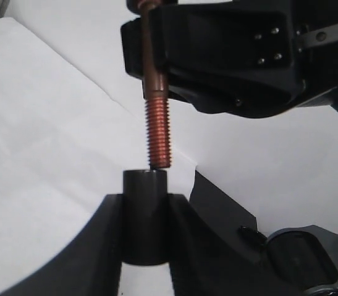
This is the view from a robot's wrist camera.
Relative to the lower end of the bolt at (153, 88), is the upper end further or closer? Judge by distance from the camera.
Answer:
further
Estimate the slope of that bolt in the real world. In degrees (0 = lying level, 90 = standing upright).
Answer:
30°
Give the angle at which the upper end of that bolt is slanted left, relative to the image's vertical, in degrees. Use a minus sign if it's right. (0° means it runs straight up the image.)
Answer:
8
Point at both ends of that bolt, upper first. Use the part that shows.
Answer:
(141, 0) and (165, 169)
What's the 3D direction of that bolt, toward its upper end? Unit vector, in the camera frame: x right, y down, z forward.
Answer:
(-0.14, -0.98, 0.17)
